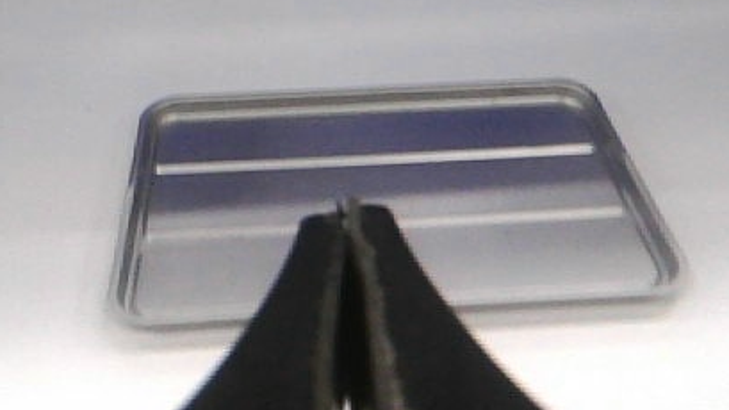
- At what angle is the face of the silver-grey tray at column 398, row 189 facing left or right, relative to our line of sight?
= 3 deg right
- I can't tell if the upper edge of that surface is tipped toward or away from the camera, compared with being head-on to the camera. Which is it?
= away
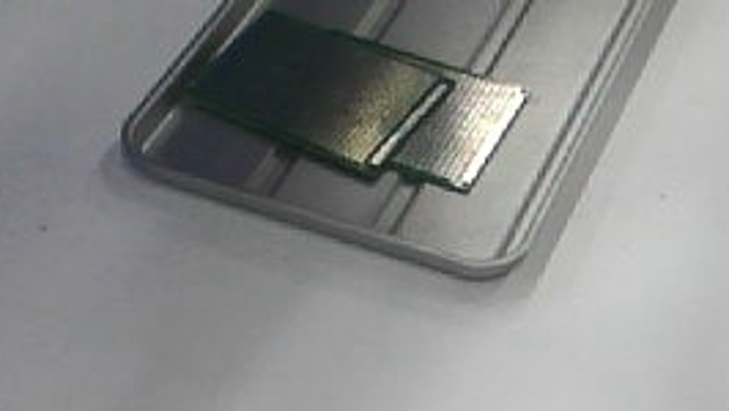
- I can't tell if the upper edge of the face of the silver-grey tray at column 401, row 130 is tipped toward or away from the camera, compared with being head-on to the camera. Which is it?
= away
